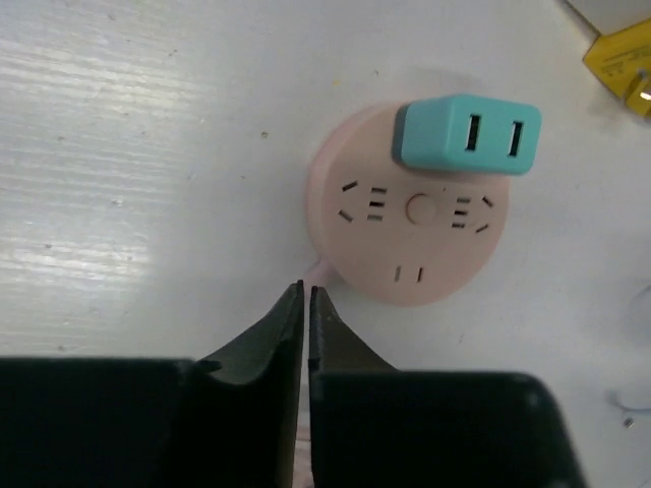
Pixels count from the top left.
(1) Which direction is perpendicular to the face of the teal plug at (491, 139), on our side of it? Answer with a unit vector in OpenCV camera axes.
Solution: x=0.25, y=0.21, z=-0.95
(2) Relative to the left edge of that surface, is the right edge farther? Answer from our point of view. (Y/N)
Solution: Y
